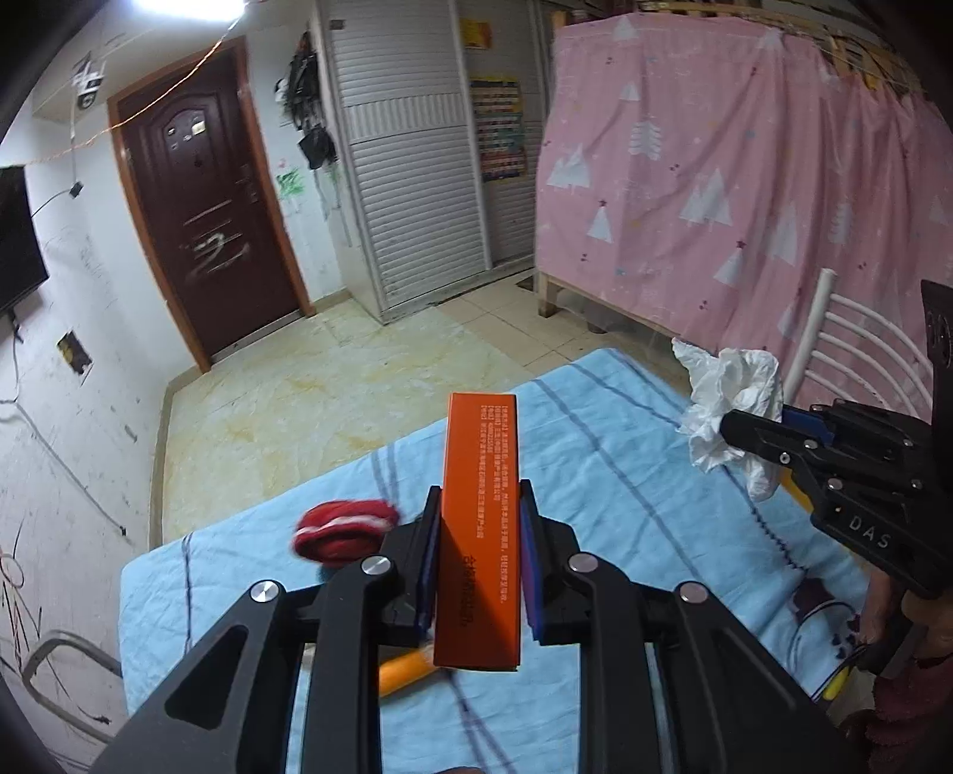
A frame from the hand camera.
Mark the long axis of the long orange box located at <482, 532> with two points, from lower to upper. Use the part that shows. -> <476, 669> and <486, 394>
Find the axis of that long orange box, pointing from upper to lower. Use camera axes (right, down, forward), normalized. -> (-0.04, 0.74, -0.68)
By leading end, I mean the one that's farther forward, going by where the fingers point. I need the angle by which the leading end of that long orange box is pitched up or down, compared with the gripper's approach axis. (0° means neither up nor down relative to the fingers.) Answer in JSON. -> {"direction": "up", "degrees": 35}
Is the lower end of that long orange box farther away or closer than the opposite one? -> Closer.
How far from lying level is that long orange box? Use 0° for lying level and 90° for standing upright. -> 7°.
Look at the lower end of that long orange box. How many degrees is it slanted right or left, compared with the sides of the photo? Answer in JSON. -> {"direction": "left", "degrees": 2}
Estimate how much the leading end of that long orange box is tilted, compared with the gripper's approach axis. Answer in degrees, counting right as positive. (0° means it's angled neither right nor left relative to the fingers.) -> 3
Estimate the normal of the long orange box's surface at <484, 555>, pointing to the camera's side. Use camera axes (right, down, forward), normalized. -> (-0.02, -0.69, -0.73)
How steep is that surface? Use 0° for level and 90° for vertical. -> 8°.
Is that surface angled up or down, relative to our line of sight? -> Up.
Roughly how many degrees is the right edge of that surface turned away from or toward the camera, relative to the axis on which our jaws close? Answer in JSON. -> {"direction": "toward", "degrees": 1}
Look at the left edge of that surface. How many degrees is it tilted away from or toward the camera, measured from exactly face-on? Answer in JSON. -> {"direction": "none", "degrees": 0}
